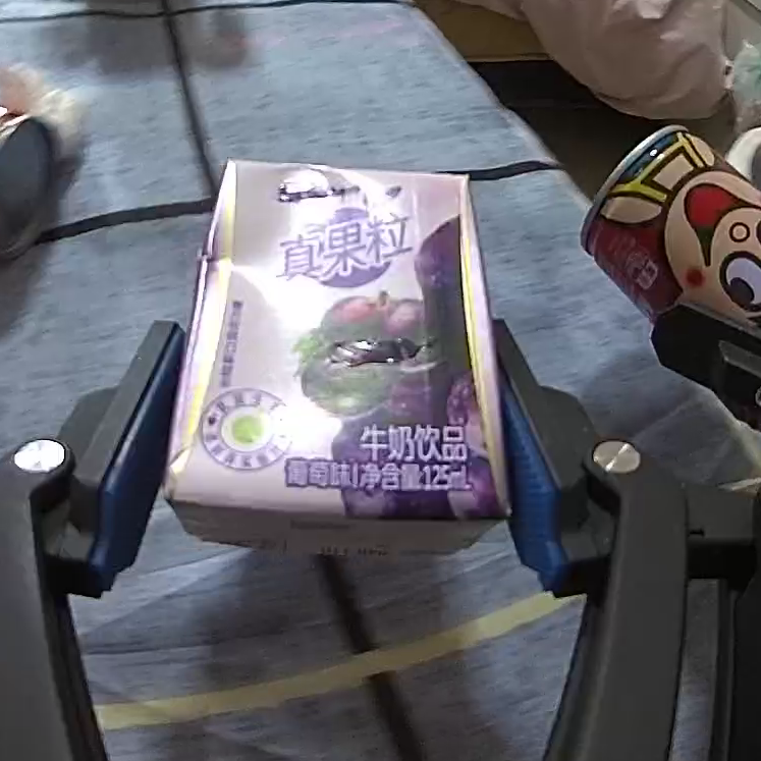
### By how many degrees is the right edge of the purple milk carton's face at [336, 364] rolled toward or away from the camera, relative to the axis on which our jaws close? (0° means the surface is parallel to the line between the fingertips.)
2 deg away from the camera

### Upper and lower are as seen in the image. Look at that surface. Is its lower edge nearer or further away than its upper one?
Nearer

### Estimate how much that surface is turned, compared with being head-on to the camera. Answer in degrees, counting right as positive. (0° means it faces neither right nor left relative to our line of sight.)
4

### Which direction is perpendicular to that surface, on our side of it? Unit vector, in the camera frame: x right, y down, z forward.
(0.12, -0.45, -0.88)

